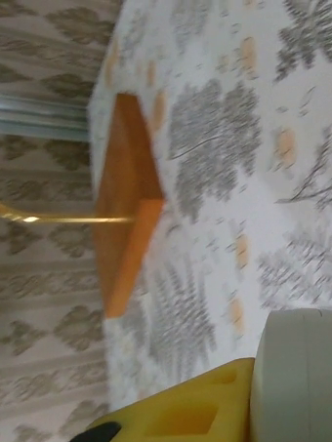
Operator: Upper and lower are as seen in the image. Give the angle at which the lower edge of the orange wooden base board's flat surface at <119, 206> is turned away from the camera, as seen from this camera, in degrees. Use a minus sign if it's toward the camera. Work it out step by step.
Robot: Normal (right, down, forward): (-0.95, 0.03, -0.31)
Result: 4
